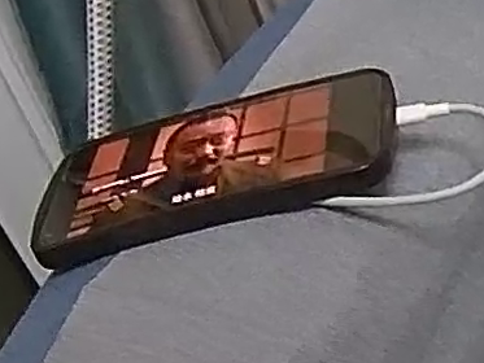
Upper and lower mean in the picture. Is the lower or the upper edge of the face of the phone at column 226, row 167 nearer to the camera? lower
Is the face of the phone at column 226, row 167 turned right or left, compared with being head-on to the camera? left
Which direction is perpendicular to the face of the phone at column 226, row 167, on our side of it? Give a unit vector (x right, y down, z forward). (-0.31, -0.77, -0.55)
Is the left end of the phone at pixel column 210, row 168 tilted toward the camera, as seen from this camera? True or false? false
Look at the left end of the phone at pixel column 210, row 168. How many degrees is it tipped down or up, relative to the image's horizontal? down by 16°
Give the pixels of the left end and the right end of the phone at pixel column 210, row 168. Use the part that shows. column 27, row 228 and column 398, row 118
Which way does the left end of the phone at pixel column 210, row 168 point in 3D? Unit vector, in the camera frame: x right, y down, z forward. (-0.95, 0.24, 0.21)
